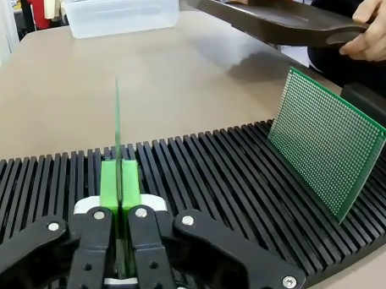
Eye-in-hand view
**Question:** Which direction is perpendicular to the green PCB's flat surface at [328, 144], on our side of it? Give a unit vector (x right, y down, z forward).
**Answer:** (-0.92, -0.03, -0.39)

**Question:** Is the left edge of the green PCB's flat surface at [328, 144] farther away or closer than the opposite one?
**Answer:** farther away

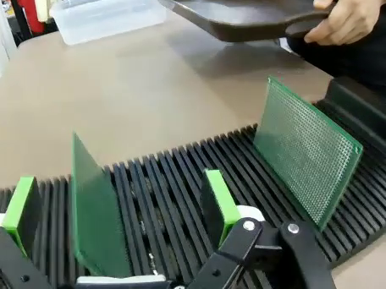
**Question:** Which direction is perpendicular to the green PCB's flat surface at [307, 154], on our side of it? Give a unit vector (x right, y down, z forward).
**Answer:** (-0.93, 0.08, -0.36)

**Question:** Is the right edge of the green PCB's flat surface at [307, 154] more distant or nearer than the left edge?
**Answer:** nearer

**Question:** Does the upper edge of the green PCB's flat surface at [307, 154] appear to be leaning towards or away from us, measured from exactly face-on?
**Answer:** towards us

